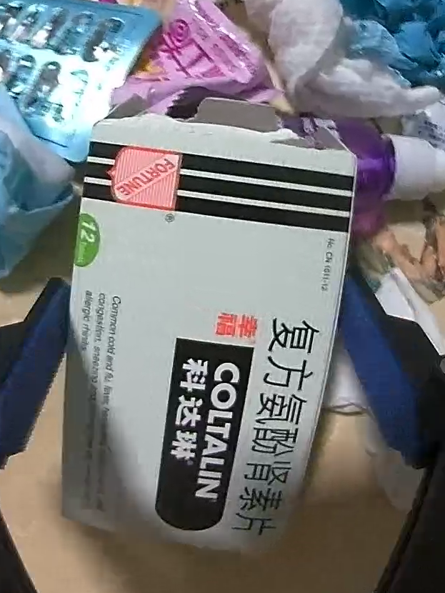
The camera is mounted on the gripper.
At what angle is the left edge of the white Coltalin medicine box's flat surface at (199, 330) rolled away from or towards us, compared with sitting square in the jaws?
away by 3°
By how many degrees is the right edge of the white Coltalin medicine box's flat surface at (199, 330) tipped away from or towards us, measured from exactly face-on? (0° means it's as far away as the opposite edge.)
towards by 3°
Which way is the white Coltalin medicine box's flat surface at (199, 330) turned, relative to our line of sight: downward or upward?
down
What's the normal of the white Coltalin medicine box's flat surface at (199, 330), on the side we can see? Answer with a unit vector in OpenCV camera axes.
x=0.00, y=0.18, z=-0.98
